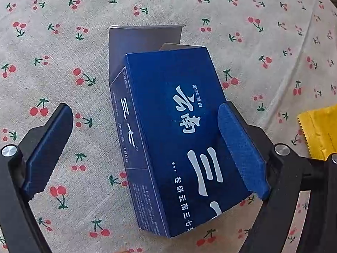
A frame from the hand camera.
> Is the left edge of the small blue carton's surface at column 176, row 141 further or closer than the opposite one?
Closer.
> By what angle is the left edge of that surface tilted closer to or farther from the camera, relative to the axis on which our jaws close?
Closer to the camera by 12 degrees.
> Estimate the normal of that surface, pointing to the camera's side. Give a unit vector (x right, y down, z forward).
(0.32, -0.13, -0.94)
